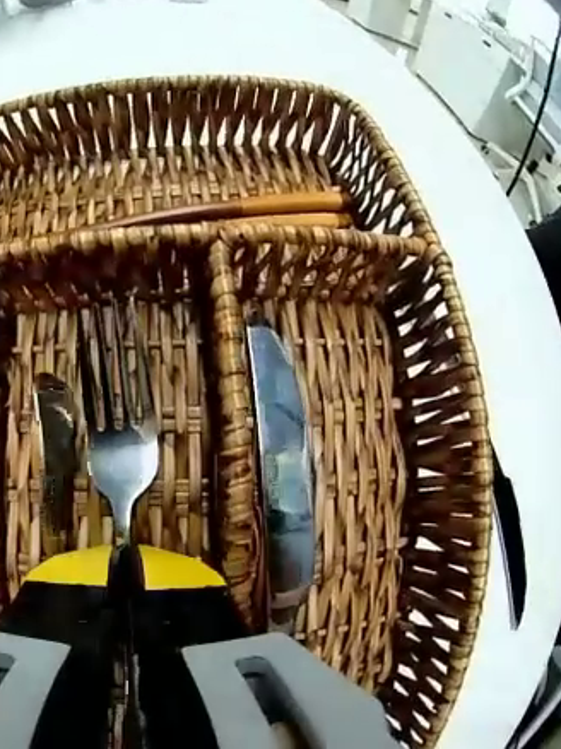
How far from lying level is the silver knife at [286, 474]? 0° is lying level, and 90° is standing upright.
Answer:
2°
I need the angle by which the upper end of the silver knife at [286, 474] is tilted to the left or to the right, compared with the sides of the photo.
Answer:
5° left
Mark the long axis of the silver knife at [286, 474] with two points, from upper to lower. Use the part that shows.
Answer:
[263, 318] and [289, 630]
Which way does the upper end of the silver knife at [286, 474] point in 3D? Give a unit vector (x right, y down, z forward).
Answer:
(-0.17, -0.97, 0.19)
